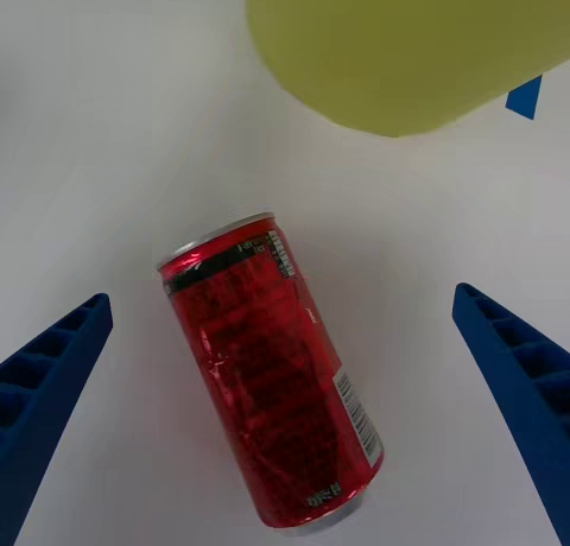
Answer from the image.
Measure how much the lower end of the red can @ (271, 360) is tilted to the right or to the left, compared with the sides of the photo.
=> Right by 21°.
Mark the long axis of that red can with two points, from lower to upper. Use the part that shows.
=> (333, 523) and (221, 229)
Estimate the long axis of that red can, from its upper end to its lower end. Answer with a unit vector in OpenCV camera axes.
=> x=0.38, y=0.93, z=0.02
